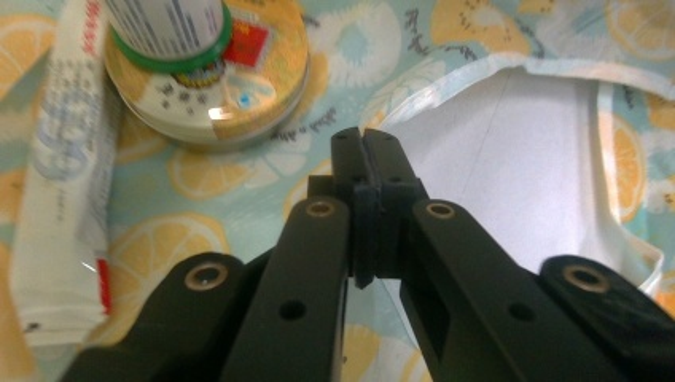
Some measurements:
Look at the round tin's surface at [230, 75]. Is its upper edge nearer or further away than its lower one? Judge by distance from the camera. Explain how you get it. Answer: Normal (right, down, forward): (0.14, -0.30, -0.94)
Result: Further away.
